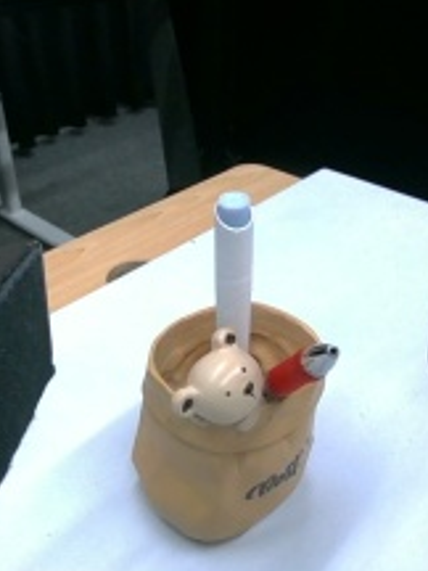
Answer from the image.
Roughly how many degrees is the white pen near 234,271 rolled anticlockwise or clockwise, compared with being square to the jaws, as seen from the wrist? 3° anticlockwise.
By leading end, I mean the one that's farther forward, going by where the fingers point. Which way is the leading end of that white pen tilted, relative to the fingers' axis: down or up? Down.
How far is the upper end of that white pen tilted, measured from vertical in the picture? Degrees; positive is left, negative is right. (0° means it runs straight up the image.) 1
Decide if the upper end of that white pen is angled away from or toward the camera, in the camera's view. Toward the camera.
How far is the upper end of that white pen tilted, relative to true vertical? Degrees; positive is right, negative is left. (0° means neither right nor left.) -2
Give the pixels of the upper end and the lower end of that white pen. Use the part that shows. 233,191 and 234,350
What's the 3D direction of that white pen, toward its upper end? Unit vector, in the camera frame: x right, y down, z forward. (-0.03, -0.79, -0.62)
